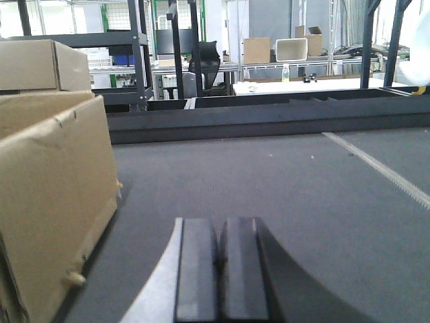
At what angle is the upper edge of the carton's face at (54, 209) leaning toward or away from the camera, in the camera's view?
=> Away from the camera by 2°.
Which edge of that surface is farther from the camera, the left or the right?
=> The right edge.
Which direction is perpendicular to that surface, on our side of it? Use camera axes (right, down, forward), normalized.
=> [1.00, -0.05, 0.02]
